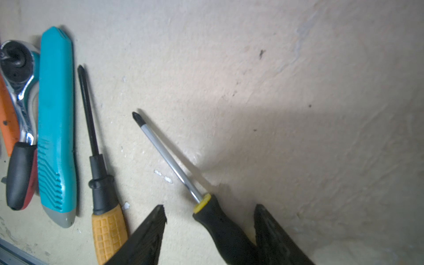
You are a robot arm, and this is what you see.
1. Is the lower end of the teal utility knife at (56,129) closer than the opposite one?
No
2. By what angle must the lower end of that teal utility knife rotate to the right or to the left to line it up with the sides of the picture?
0°
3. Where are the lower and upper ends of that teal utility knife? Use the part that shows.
(56,231) and (56,27)
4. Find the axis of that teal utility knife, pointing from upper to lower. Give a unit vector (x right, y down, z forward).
x=-0.18, y=0.97, z=0.18
